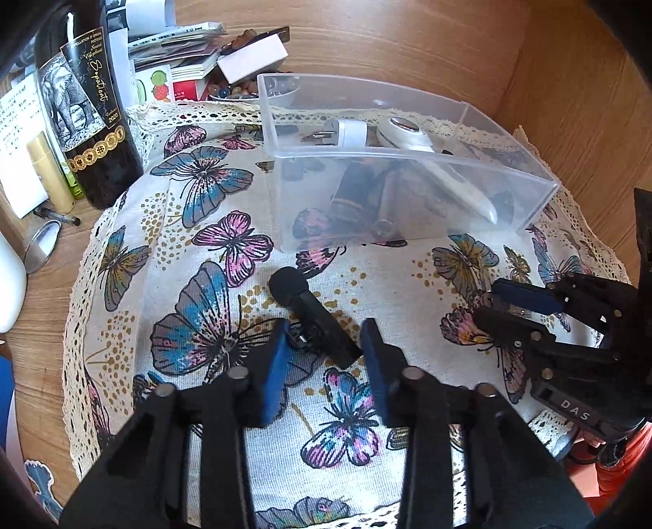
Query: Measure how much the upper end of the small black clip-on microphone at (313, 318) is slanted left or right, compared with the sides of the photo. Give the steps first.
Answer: Ends: upper (277, 270); lower (351, 364)
Result: left by 38°
